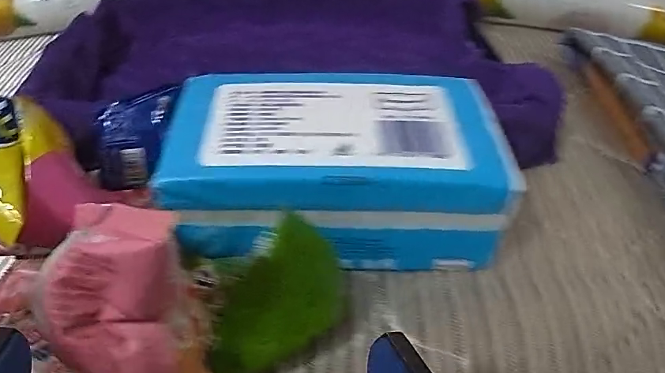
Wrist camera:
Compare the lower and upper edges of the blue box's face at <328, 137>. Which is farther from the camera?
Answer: Upper
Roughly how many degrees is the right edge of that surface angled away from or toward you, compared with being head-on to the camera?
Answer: Away by 3°
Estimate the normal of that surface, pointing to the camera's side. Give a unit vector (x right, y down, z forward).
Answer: x=0.04, y=-0.71, z=-0.70
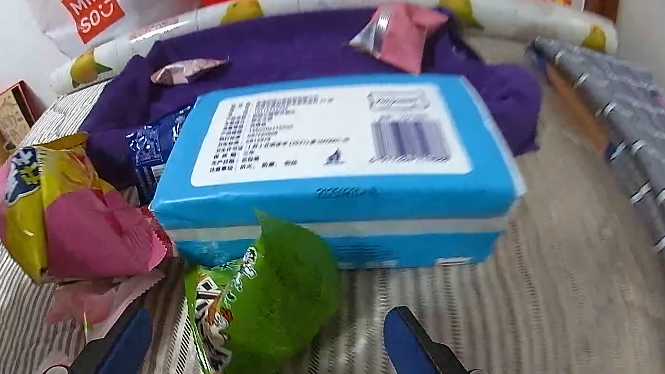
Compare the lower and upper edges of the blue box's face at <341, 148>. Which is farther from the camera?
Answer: Upper
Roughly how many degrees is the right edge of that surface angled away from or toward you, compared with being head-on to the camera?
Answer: Toward by 5°
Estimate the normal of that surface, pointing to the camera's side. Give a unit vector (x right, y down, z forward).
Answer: x=-0.07, y=-0.65, z=-0.76
